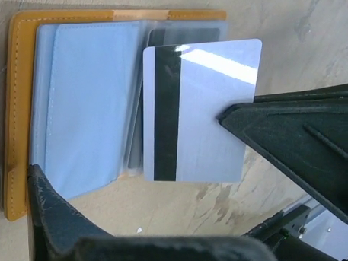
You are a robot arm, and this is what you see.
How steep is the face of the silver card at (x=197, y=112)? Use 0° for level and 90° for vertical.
39°
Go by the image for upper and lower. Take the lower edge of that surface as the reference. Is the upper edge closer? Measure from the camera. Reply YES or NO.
YES
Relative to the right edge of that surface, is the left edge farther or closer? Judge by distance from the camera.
Closer
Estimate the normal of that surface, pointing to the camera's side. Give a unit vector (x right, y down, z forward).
[0.24, 0.42, -0.87]
